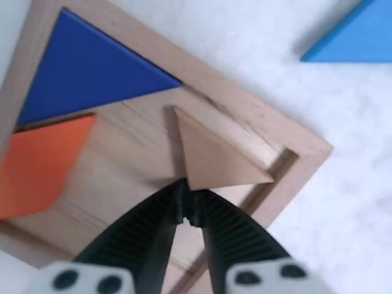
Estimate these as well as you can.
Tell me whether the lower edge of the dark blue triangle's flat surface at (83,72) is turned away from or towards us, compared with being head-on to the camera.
Away.

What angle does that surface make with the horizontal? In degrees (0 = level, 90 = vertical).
4°.

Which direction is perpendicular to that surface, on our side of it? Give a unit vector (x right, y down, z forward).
x=-0.05, y=0.38, z=-0.92

